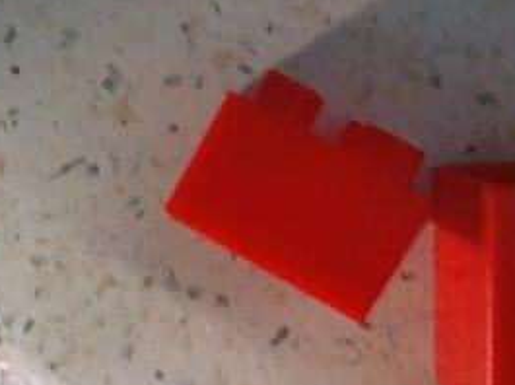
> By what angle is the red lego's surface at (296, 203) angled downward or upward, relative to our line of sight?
5 degrees down.
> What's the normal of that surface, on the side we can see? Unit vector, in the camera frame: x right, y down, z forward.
[0.01, 0.08, -1.00]
